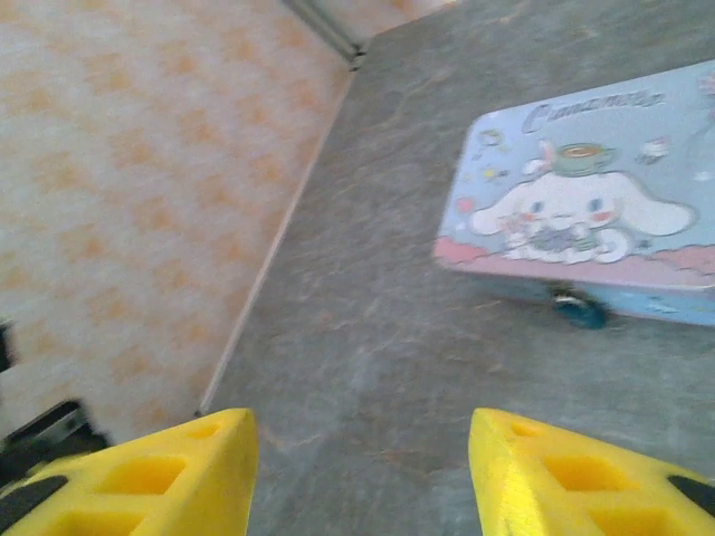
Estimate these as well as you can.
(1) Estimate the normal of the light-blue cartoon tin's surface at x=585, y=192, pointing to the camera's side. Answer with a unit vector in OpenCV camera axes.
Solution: x=-0.70, y=-0.35, z=-0.62
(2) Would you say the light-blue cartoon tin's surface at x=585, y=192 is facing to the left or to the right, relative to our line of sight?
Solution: left
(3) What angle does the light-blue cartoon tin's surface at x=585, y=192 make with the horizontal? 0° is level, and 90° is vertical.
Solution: 0°
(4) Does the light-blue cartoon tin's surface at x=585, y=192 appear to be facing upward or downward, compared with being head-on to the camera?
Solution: up
